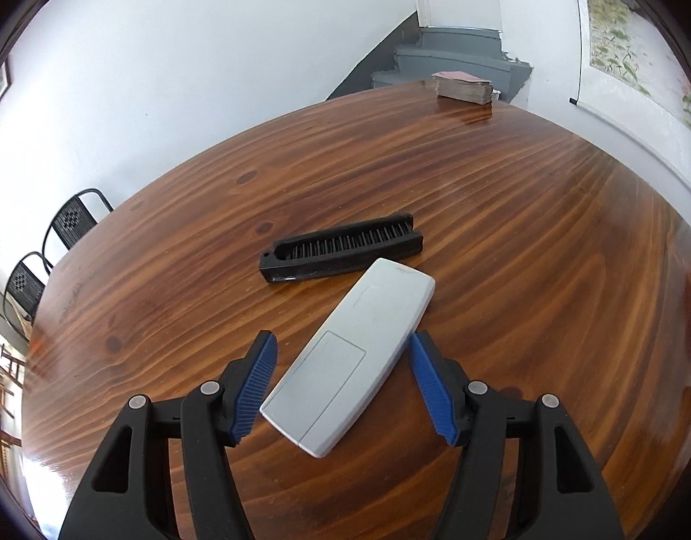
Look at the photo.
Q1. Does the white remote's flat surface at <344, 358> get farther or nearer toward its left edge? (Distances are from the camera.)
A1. farther

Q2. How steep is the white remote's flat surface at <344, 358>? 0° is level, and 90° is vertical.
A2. 3°

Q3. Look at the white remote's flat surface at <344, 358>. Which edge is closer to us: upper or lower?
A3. the lower edge

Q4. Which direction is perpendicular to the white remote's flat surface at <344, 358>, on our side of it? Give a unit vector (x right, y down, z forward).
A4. [-0.16, -0.59, -0.79]

